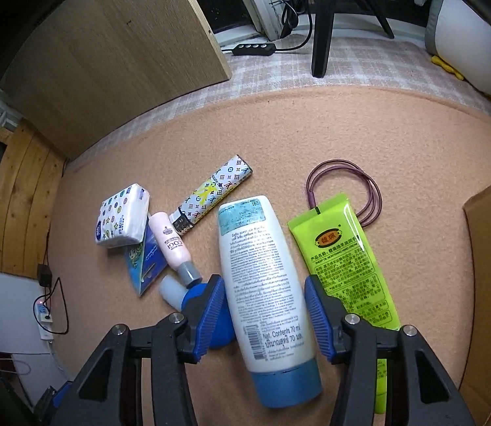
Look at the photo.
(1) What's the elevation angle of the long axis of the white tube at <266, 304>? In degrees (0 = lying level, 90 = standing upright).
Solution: 3°
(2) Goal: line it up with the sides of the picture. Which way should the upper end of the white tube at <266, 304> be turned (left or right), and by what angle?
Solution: turn it right by 13°
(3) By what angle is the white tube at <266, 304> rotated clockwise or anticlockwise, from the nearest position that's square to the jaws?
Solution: anticlockwise by 16°
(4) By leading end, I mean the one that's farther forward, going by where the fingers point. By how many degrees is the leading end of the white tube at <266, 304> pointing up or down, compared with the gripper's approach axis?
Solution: up by 55°
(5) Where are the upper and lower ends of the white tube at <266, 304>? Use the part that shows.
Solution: <242, 199> and <292, 406>
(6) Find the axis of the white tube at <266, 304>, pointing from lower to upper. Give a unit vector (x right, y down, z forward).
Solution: x=-0.19, y=-0.89, z=0.42
